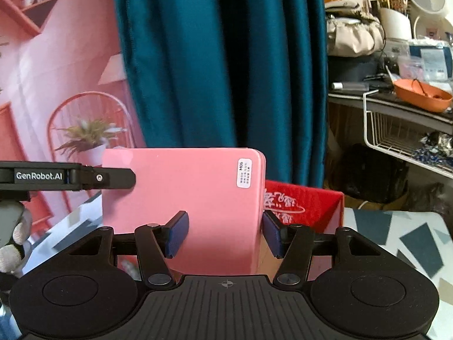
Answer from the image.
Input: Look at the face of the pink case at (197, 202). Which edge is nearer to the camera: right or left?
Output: the right edge
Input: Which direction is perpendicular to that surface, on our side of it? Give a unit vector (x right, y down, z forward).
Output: [-0.35, -0.10, -0.93]
